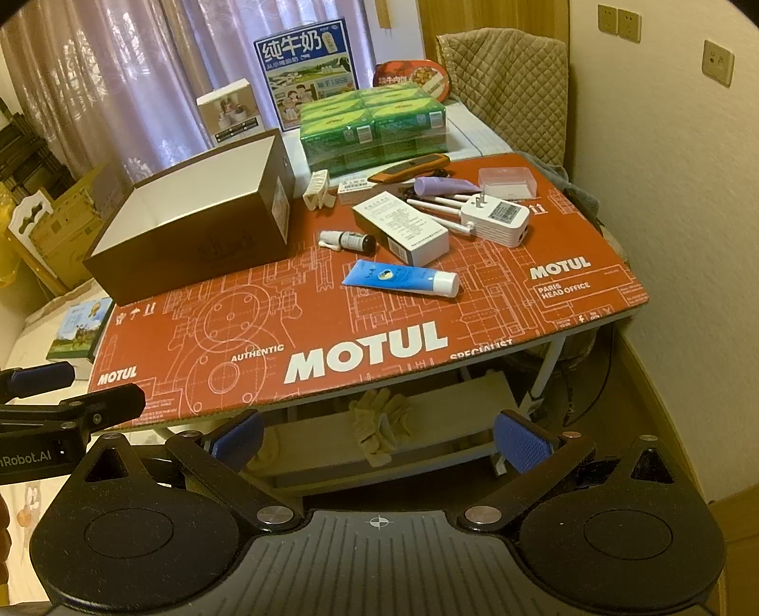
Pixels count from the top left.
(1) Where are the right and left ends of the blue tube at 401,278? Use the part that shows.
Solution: 459,287 and 343,271
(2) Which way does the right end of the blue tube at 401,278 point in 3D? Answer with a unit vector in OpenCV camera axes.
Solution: [0.80, 0.16, -0.58]
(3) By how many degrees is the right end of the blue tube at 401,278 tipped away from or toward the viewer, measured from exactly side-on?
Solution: toward the viewer by 33°
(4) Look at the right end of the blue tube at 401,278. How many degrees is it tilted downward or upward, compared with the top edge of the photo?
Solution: downward by 8°
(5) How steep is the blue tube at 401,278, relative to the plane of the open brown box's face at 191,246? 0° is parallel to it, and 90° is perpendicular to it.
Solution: 36°
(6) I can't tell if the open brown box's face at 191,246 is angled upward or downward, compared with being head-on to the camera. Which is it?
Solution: downward
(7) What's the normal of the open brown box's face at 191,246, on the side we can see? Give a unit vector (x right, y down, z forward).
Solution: [0.12, 0.75, -0.65]
